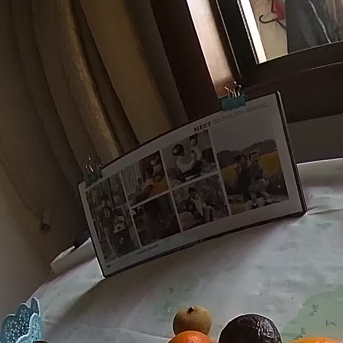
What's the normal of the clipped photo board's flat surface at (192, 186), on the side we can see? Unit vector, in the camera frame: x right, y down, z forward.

x=-0.50, y=0.00, z=-0.87

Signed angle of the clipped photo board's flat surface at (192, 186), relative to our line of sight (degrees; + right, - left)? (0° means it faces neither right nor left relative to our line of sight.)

-26

